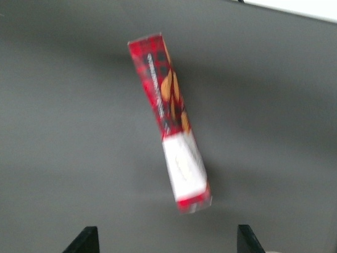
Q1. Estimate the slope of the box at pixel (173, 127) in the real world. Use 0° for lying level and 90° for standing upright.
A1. 2 deg.

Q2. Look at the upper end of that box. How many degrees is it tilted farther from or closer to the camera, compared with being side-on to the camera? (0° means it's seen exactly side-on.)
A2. Farther from the camera by 4 deg.

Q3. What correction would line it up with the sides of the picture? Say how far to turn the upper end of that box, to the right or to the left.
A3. Turn it to the right by 17 deg.

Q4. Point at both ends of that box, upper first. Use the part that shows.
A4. (146, 36) and (198, 211)

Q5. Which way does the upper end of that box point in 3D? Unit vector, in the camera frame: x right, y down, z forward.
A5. x=-0.29, y=-0.96, z=0.07

